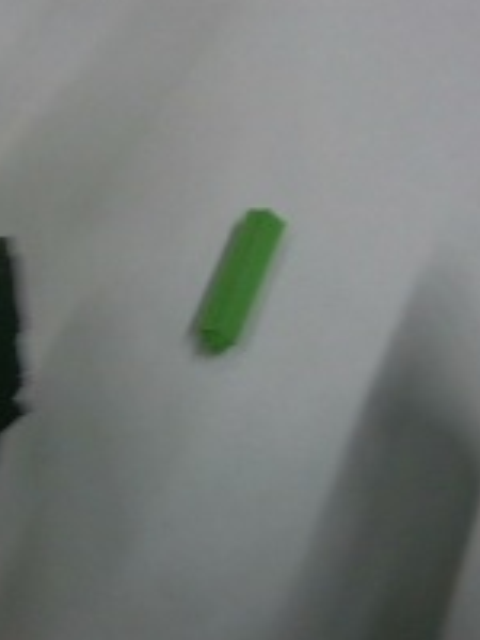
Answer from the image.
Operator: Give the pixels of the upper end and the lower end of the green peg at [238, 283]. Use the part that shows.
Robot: [269, 209] and [206, 356]
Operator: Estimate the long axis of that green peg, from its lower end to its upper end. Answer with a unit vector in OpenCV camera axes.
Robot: [0.36, -0.86, 0.36]
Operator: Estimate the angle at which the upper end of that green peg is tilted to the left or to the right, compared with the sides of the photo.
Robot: 23° to the right.
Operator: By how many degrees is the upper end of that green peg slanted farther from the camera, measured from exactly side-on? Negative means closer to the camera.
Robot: 24
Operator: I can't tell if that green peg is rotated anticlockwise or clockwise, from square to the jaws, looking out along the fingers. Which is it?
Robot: Clockwise.
